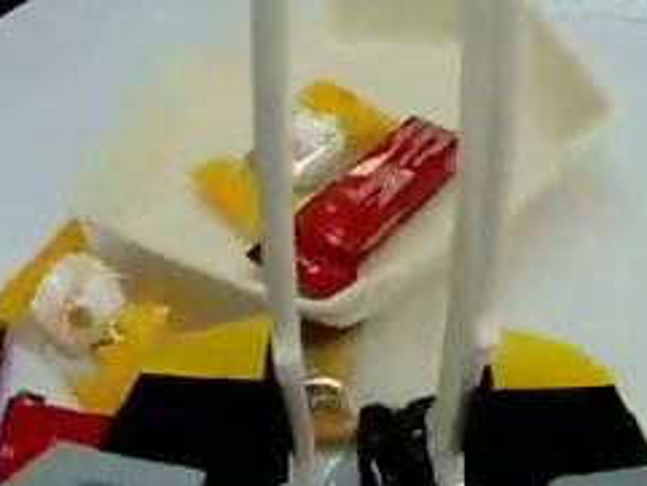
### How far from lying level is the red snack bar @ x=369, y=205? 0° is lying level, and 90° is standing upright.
1 deg.

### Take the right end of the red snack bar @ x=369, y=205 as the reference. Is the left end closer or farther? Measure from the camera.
Closer.

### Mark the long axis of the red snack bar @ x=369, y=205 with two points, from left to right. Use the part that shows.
x=290, y=280 and x=446, y=128

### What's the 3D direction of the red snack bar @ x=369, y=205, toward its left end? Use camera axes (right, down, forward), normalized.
x=-0.65, y=0.62, z=-0.43

